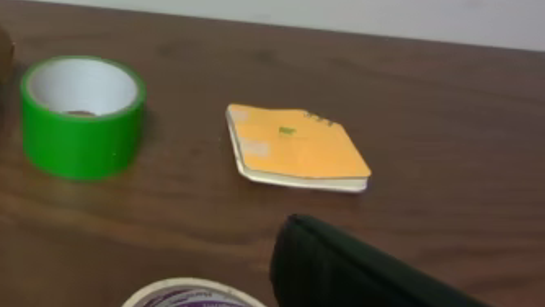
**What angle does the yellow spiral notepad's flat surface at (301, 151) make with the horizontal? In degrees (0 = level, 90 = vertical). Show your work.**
Normal (right, down, forward): (0.21, -0.78, -0.59)
Up: (0.24, -0.78, -0.57)
Result: 2°

